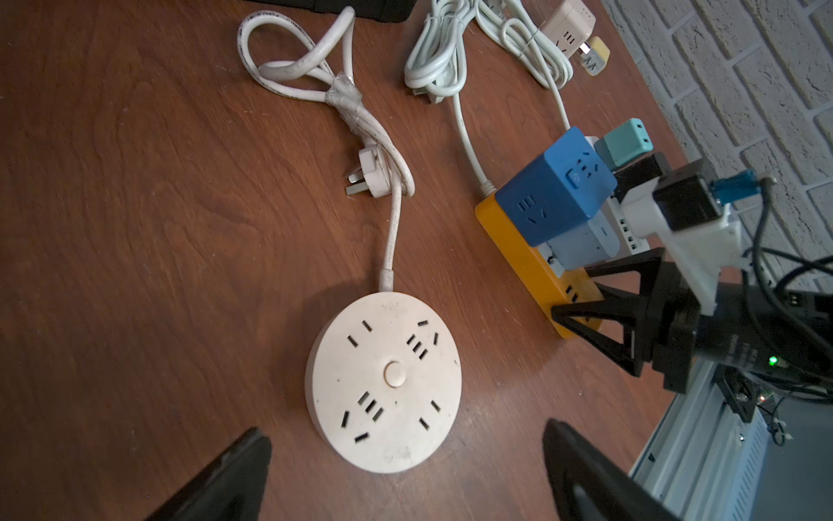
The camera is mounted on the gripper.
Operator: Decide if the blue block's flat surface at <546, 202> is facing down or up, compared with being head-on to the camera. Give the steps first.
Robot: Normal (right, down, forward): (-0.63, 0.52, -0.58)
Result: down
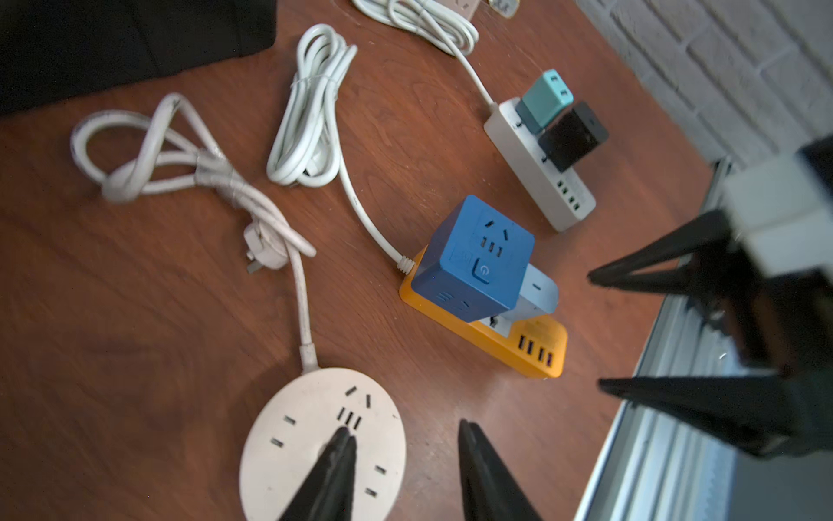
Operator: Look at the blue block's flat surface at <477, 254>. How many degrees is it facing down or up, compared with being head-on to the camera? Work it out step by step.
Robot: Normal (right, down, forward): (0.30, -0.32, -0.90)
Result: 22 degrees up
